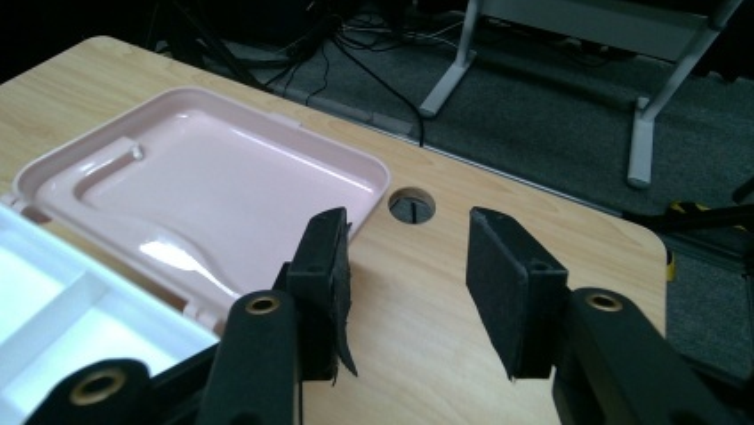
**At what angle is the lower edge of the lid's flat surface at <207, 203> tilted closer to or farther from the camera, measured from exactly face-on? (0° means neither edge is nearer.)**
41° closer

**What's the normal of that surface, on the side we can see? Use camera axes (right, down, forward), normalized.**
[0.11, -0.62, -0.77]

